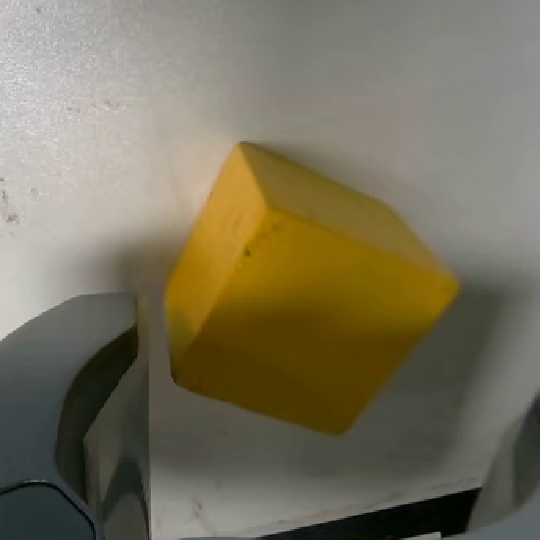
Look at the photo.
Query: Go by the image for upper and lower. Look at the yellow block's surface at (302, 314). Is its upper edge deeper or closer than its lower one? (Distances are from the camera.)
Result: Closer.
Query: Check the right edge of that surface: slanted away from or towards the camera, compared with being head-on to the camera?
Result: Away.
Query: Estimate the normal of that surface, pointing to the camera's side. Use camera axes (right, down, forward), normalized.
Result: [0.17, 0.45, -0.88]
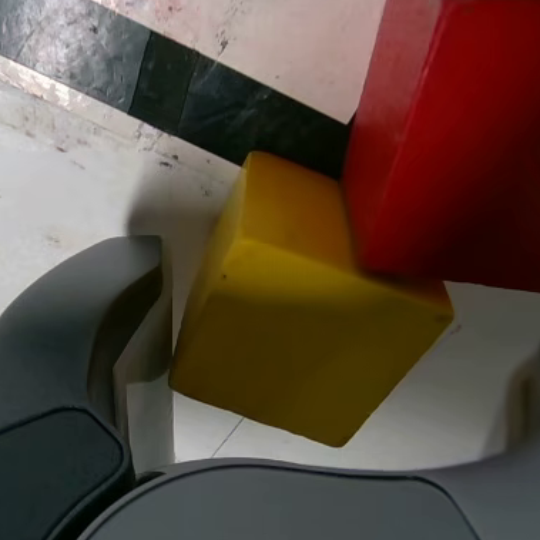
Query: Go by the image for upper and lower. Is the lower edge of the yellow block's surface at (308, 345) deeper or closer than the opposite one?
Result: Deeper.
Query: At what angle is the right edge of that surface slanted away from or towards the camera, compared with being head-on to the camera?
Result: Towards by 1°.
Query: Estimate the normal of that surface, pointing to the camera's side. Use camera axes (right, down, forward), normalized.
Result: [-0.06, 0.53, -0.85]
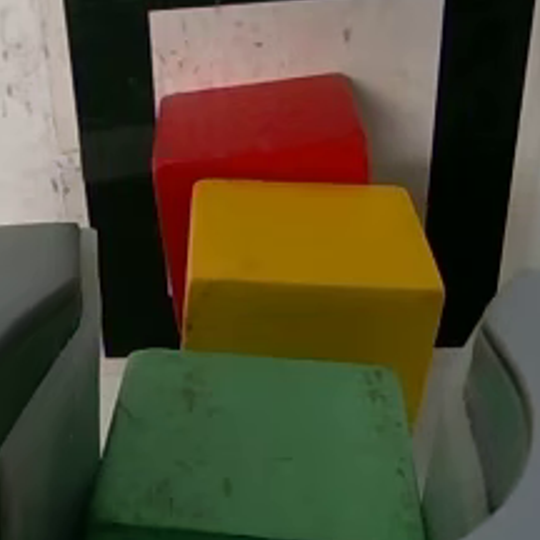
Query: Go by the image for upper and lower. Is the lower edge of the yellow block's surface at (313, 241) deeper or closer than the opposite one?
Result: Closer.
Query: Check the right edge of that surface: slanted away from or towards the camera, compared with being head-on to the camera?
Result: Away.
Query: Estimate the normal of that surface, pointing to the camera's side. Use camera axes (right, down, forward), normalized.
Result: [0.09, -0.87, -0.48]
